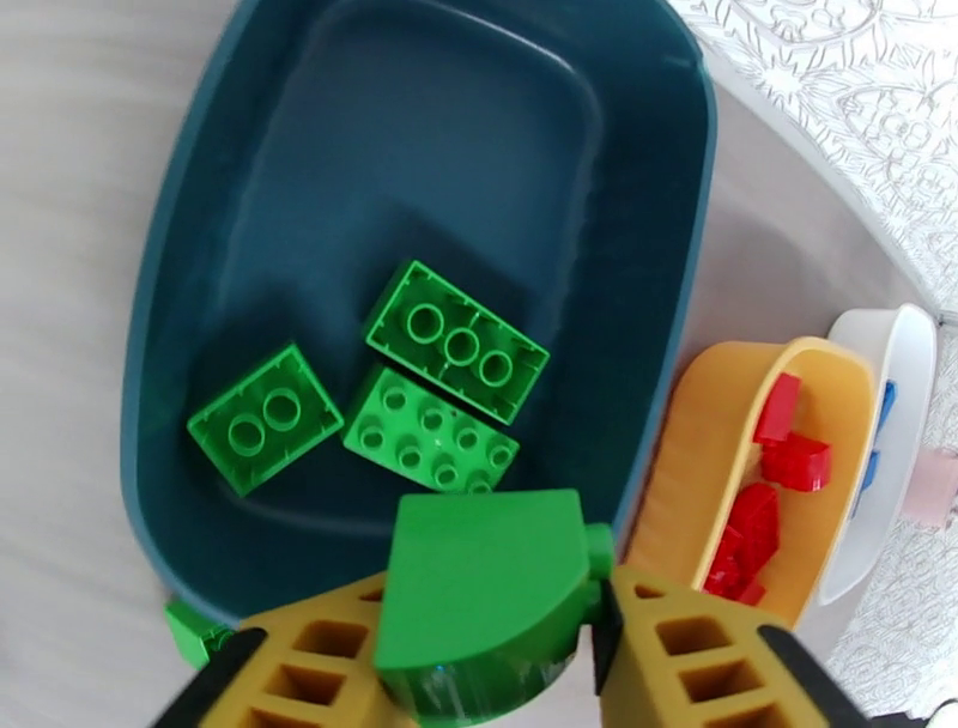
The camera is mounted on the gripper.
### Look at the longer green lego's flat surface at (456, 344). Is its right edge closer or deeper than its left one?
Deeper.

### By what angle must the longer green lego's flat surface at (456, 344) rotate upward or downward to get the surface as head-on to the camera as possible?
Turn it upward by 6 degrees.

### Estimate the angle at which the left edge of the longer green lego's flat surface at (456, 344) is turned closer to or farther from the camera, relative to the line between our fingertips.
Closer to the camera by 18 degrees.

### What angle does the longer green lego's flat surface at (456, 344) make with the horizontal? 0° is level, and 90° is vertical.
6 degrees.

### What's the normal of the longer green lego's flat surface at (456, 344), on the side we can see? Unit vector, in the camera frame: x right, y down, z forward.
x=0.29, y=0.15, z=-0.95

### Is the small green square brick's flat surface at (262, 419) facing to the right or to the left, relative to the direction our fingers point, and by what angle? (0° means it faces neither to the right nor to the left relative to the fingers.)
To the right by 26 degrees.

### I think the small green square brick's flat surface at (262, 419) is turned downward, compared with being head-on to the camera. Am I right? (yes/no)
Yes.

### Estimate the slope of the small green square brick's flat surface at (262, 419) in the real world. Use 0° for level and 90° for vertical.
2 degrees.

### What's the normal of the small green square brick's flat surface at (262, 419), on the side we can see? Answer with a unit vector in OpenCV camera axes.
x=0.40, y=0.20, z=-0.89

